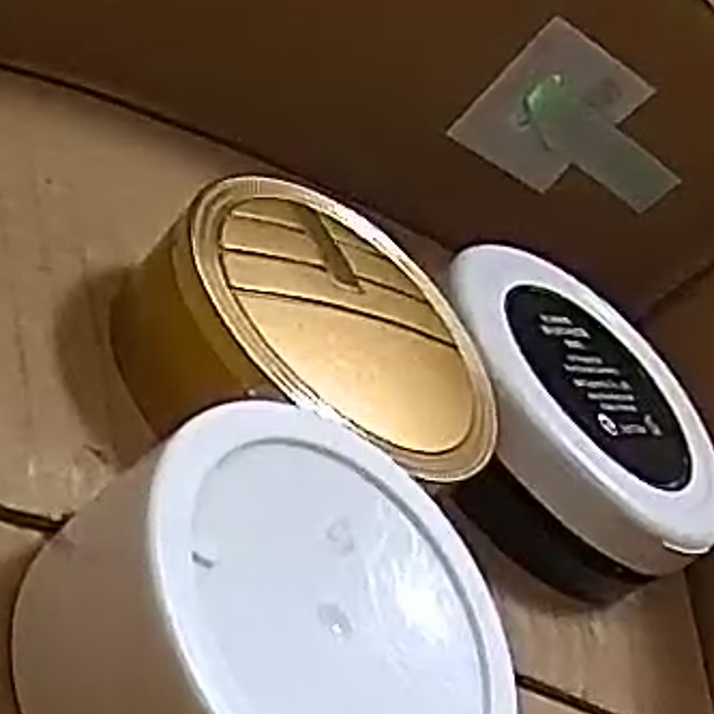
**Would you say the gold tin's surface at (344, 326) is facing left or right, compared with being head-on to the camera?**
right

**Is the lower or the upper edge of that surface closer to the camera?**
lower

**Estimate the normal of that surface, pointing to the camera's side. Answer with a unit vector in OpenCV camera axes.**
(0.60, -0.55, -0.58)

